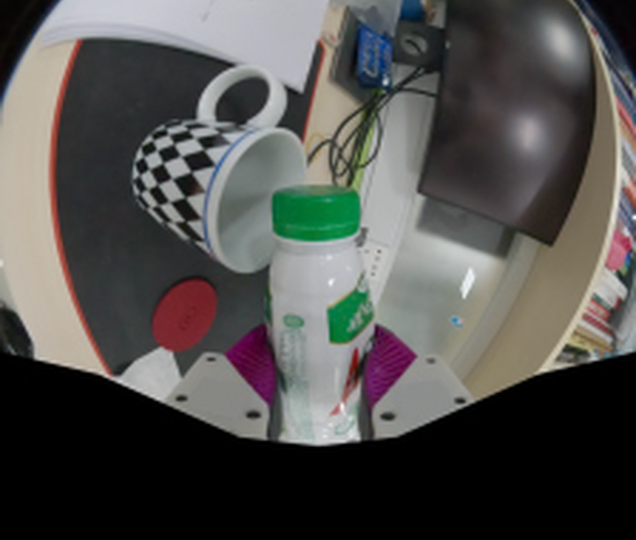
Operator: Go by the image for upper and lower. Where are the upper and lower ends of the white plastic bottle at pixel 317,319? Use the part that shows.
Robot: 313,188 and 322,444
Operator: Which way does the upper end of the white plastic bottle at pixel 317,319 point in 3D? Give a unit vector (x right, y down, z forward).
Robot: x=-0.03, y=-0.95, z=-0.31
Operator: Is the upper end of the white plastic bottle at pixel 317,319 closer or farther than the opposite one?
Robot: closer
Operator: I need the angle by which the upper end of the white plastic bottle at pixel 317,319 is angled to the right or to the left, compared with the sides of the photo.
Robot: 2° to the left
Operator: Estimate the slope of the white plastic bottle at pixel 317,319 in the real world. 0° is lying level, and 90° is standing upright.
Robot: 17°
